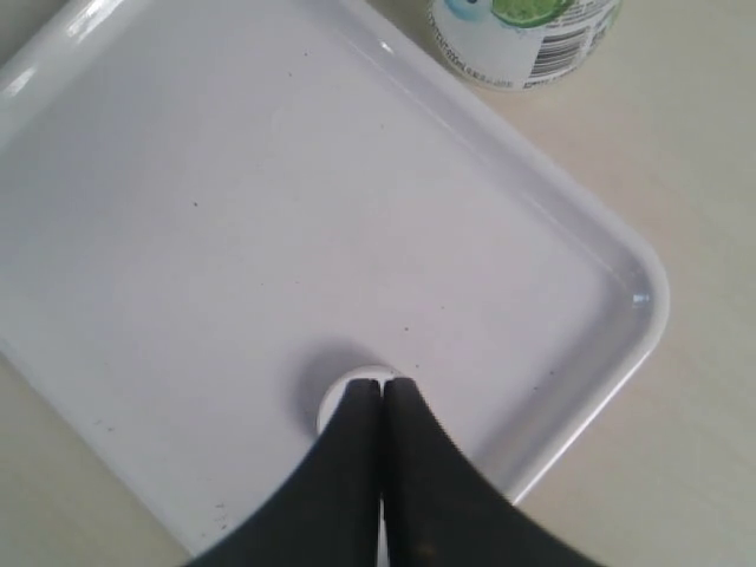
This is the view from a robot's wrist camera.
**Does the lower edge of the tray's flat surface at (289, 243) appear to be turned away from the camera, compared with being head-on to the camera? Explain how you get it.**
Normal (right, down, forward): x=-0.04, y=-0.08, z=-1.00
Result: No

